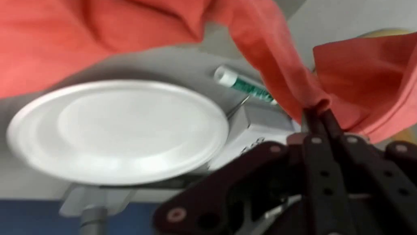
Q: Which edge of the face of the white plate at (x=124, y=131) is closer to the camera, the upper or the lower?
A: the upper edge
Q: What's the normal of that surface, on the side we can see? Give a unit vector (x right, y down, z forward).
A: (0.12, 0.83, -0.55)
